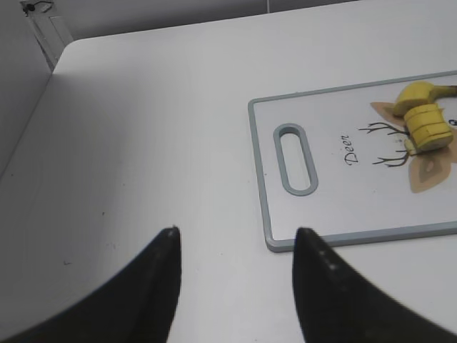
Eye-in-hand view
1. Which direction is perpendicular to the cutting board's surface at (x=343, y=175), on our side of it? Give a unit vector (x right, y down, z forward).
[-0.13, -0.61, -0.78]
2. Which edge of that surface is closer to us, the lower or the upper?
lower
